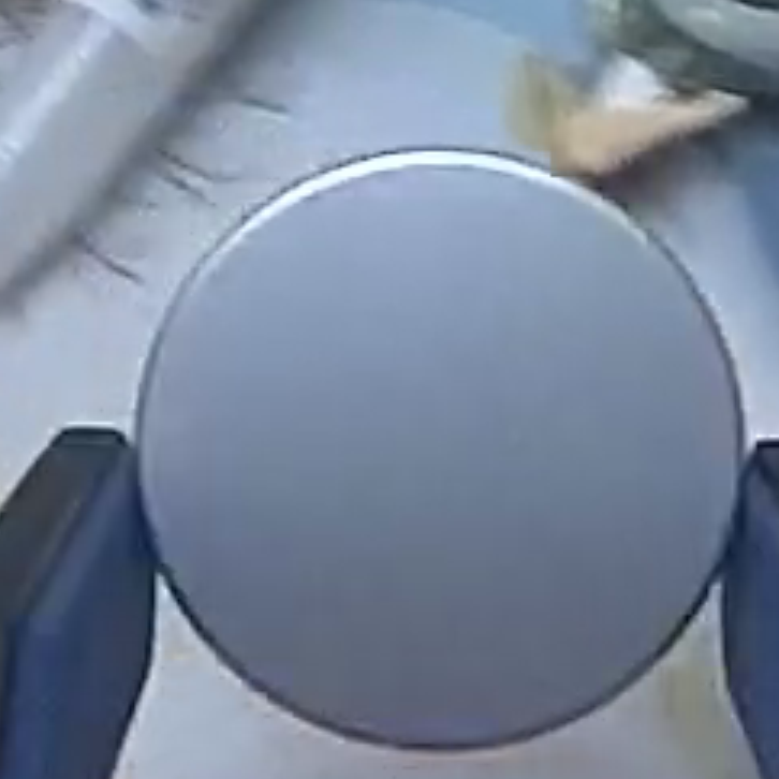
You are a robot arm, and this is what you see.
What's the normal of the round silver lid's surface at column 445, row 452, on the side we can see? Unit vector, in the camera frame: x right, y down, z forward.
[-0.03, 0.01, -1.00]

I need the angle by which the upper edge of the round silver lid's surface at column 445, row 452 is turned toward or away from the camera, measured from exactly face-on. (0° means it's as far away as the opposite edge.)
toward by 2°

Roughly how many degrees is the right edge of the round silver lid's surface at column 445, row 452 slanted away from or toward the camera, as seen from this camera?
0°

